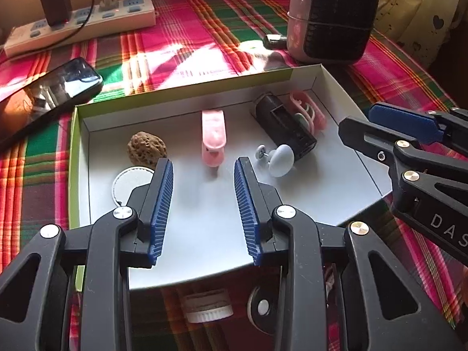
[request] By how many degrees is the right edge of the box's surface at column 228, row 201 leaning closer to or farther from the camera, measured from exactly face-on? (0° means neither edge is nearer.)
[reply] 7 deg farther
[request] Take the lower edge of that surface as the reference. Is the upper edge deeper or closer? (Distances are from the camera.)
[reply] deeper
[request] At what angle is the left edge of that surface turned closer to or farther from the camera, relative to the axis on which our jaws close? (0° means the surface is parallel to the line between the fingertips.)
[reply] 0 deg
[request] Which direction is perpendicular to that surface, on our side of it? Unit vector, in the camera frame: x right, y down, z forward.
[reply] [0.13, -0.45, -0.89]
